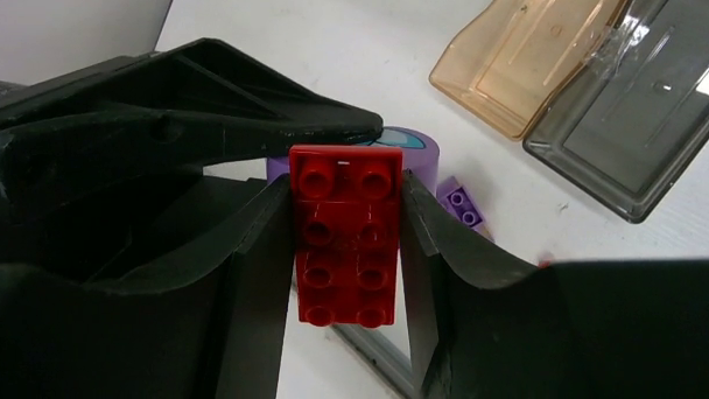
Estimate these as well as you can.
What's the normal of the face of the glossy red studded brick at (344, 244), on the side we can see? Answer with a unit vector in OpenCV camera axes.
[0.00, 0.47, -0.88]
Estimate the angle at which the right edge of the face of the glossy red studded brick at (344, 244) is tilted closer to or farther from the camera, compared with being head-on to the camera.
Closer by 1 degree
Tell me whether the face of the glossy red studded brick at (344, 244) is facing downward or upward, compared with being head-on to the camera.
Down
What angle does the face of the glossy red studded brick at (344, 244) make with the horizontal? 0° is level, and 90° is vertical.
41 degrees
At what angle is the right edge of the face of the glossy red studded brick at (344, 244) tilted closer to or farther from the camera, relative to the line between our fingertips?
Farther by 1 degree
